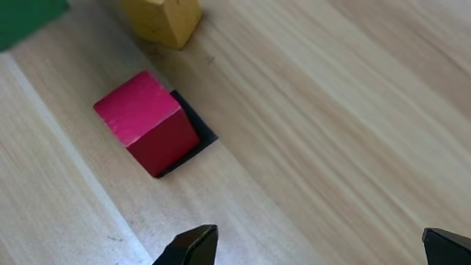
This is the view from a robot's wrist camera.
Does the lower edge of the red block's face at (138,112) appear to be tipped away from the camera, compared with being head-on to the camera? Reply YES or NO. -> NO
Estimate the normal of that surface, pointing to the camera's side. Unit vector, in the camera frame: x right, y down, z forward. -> (-0.19, -0.53, -0.82)
